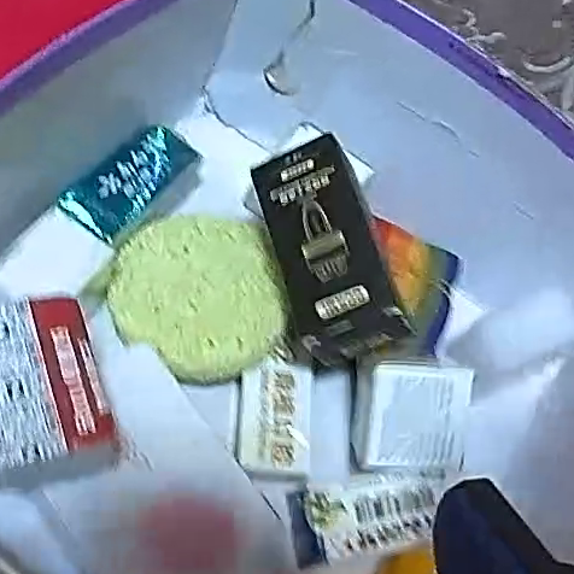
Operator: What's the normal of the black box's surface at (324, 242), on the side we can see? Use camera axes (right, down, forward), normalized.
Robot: (-0.36, -0.16, -0.92)
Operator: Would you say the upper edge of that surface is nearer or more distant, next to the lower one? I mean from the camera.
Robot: more distant
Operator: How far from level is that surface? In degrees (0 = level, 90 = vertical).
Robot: 45°
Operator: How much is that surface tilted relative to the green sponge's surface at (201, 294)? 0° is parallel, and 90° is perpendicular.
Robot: 36°
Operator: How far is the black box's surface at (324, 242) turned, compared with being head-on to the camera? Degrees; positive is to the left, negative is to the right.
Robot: 18
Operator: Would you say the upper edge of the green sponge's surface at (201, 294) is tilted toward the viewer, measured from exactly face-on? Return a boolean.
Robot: false
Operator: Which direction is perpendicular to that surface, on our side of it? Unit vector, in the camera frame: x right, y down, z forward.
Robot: (0.15, -0.51, -0.85)
